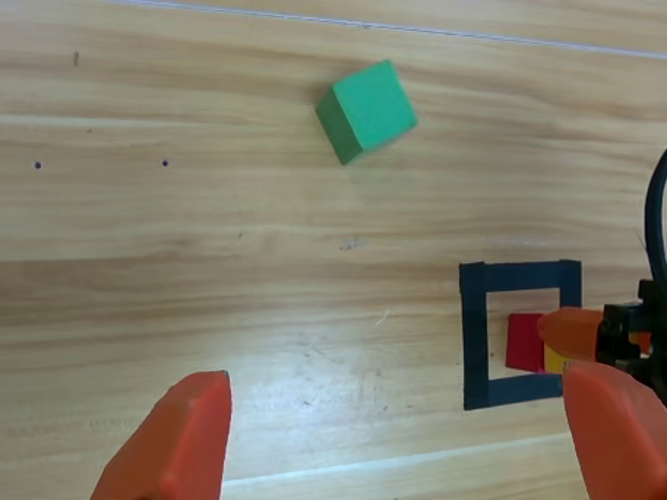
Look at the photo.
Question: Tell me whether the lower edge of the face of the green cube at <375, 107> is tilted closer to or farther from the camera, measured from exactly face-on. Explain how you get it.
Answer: Normal (right, down, forward): x=0.25, y=-0.10, z=-0.96
Result: Closer to the camera

